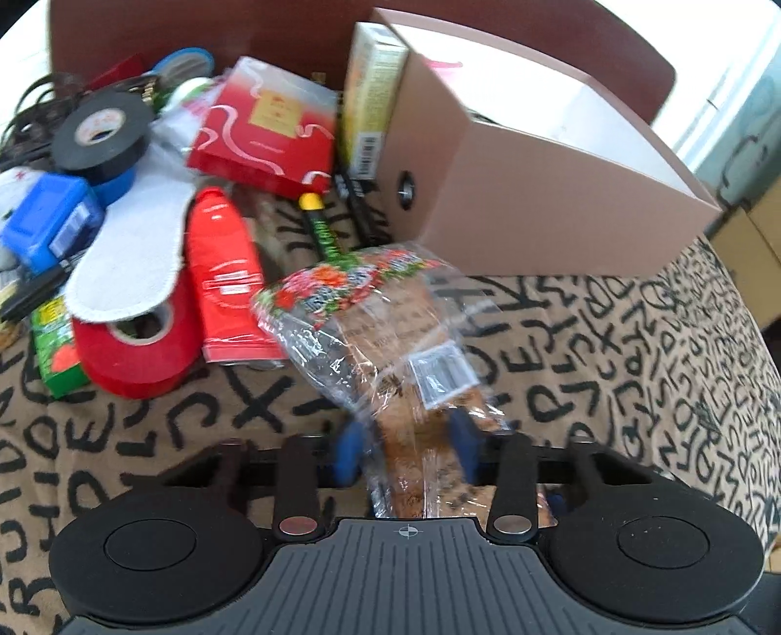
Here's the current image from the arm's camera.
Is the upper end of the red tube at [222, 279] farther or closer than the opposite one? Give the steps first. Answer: Ends: upper [212, 185]; lower [241, 371]
Axis, lower to upper (right, down, forward): x=-0.38, y=-0.83, z=0.42
Result: farther
